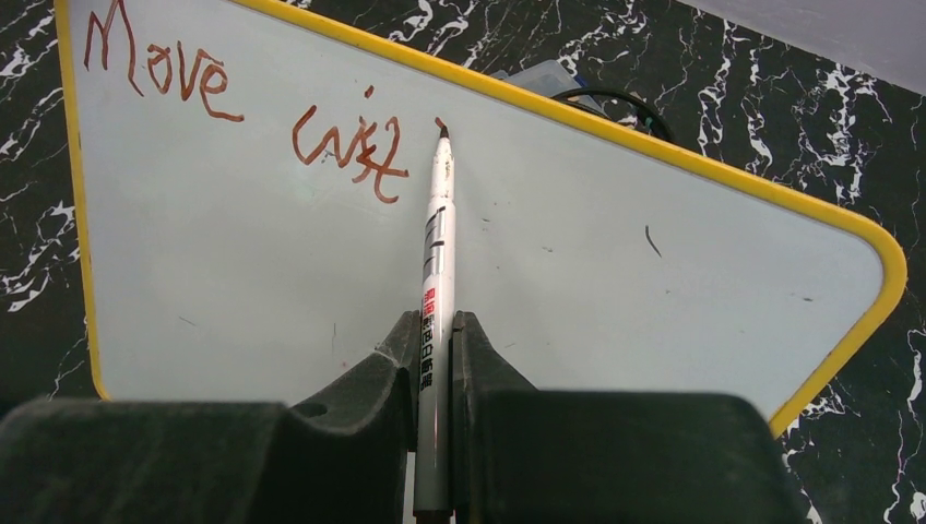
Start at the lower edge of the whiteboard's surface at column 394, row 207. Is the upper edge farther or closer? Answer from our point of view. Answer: Closer.
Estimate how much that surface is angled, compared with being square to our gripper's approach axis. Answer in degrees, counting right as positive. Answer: -18
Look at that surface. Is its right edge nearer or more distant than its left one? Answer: Nearer.
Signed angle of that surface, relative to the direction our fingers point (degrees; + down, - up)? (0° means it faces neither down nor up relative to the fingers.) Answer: -24
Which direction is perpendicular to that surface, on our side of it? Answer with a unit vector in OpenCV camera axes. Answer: [-0.27, 0.42, -0.87]
